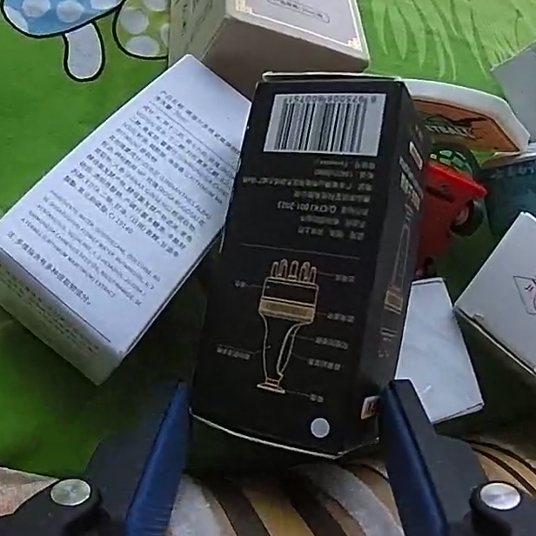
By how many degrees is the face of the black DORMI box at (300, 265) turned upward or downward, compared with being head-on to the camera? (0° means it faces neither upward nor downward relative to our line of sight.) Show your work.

Normal (right, down, forward): [-0.36, -0.22, -0.91]
Result: 14° up.

